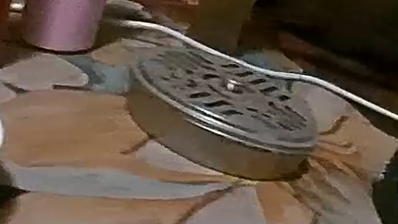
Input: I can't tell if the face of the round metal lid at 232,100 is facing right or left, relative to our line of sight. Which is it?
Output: right
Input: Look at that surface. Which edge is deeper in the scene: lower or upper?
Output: upper
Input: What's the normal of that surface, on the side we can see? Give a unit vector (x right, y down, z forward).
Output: [0.35, -0.84, -0.41]
